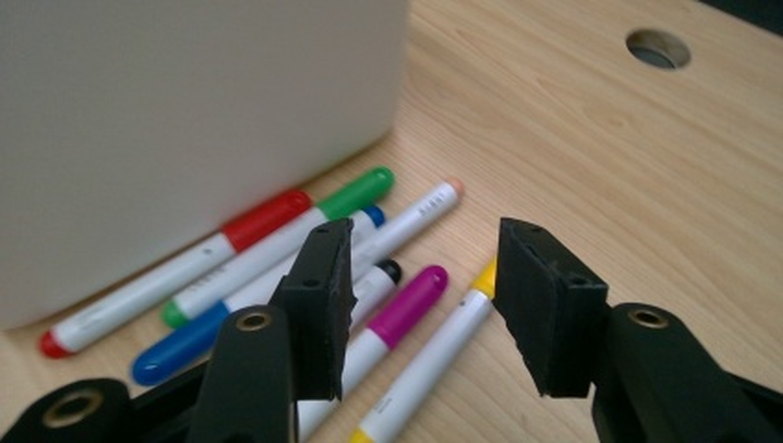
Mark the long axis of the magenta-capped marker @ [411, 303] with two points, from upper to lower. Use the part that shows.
[442, 268] and [378, 337]
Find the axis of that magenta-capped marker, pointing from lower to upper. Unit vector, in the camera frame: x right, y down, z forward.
x=0.67, y=-0.63, z=0.39
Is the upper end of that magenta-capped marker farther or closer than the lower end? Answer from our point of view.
farther
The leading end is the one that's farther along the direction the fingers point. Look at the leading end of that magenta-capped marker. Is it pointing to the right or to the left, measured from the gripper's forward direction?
right
